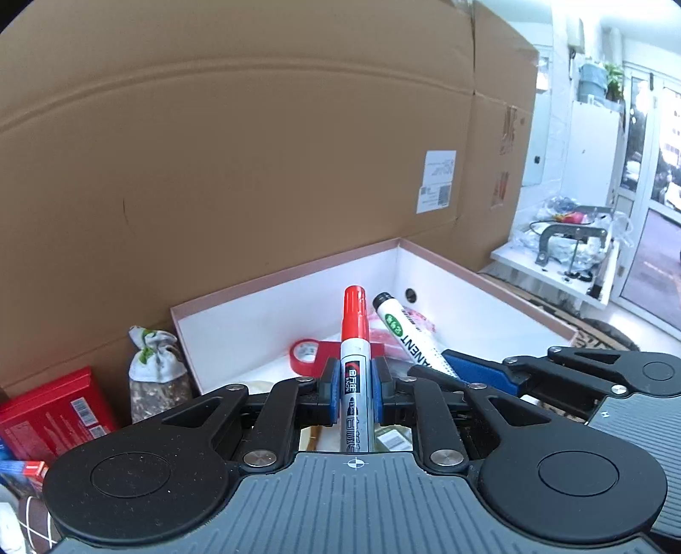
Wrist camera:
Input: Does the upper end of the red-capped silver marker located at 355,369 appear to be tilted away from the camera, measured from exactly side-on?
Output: yes
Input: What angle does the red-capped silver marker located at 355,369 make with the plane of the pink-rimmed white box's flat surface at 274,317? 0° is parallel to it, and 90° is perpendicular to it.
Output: 51°
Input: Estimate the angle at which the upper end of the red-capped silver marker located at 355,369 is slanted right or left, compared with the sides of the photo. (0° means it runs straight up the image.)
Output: 1° left
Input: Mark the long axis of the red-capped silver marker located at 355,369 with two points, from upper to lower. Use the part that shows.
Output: 355,285 and 356,453
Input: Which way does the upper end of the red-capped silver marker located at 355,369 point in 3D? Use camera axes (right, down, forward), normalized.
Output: [0.03, -0.51, 0.86]
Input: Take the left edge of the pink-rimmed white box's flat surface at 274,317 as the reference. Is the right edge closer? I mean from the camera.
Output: no
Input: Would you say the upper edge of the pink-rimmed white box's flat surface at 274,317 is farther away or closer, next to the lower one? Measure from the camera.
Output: closer
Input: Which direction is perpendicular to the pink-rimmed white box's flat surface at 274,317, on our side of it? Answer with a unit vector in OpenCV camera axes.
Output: [0.60, 0.40, -0.69]
